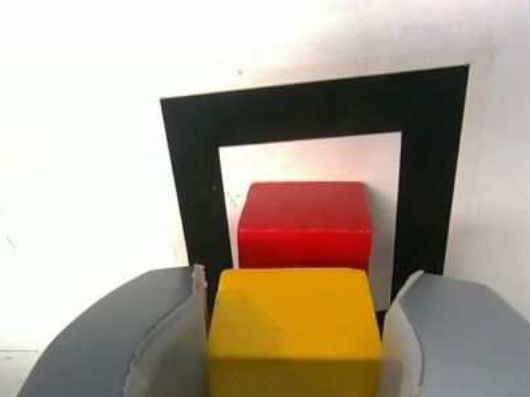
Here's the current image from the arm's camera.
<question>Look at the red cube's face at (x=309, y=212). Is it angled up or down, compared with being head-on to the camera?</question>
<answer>Up.</answer>
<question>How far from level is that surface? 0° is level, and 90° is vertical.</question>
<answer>90 deg.</answer>
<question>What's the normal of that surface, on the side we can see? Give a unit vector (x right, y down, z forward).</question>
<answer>x=-0.02, y=-0.93, z=-0.38</answer>
